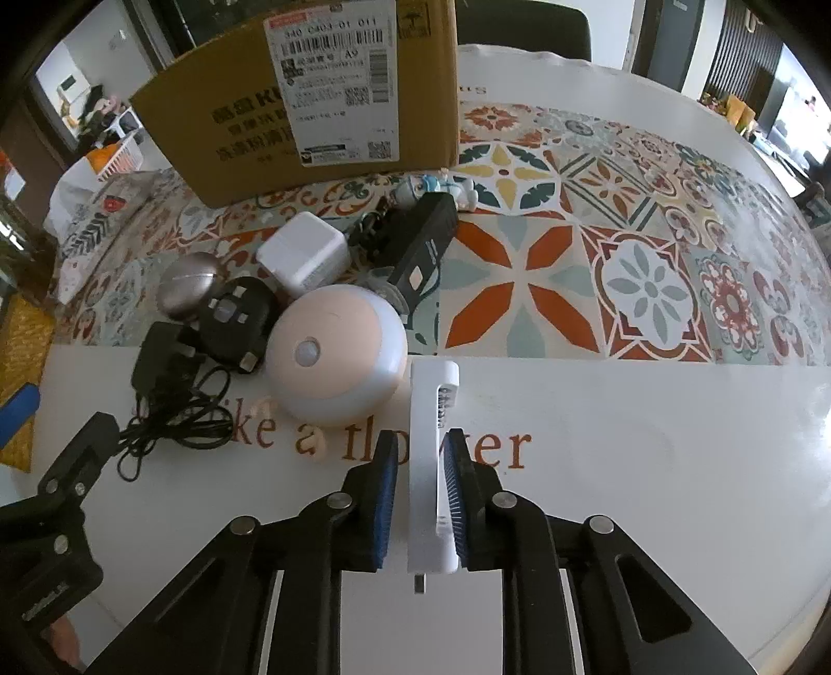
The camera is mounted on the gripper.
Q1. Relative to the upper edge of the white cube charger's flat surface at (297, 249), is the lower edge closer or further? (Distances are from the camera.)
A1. closer

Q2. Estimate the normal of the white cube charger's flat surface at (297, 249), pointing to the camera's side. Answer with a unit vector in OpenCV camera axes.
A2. (-0.05, -0.36, -0.93)

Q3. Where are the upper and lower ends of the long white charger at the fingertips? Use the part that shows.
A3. (426, 357) and (430, 593)

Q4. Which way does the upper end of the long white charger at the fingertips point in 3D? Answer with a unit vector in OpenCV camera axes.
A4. (0.00, -0.90, 0.44)

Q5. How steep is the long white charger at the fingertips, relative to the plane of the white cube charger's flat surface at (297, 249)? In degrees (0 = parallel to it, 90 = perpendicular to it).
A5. 5 degrees

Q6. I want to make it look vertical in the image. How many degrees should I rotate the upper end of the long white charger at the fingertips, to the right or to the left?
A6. turn it to the right by 1 degree

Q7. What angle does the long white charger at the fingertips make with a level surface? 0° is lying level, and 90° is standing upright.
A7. 3 degrees

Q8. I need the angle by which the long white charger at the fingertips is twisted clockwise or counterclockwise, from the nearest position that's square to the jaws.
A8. counterclockwise by 1 degree

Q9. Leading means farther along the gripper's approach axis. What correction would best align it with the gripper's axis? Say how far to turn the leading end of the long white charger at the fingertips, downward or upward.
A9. turn it downward by 52 degrees

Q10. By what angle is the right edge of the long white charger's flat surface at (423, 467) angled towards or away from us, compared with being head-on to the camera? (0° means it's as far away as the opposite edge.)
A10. away from us by 1 degree

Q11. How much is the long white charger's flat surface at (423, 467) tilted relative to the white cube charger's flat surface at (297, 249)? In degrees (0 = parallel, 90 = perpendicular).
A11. 5 degrees

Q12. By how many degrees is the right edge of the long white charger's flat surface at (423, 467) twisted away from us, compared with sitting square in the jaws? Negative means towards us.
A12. 1

